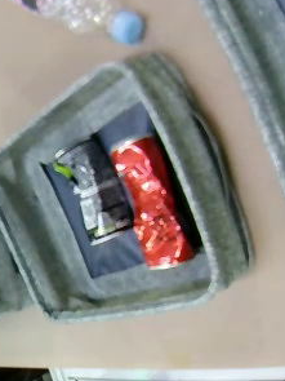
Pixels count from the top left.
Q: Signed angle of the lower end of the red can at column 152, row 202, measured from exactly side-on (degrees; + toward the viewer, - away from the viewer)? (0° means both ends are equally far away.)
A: -6
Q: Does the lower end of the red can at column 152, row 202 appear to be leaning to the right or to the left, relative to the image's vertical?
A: To the right
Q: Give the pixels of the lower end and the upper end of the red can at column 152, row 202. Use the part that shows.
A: column 168, row 267 and column 133, row 138
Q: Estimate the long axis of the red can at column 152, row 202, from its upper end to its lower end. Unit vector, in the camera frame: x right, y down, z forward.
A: x=0.27, y=0.96, z=0.07
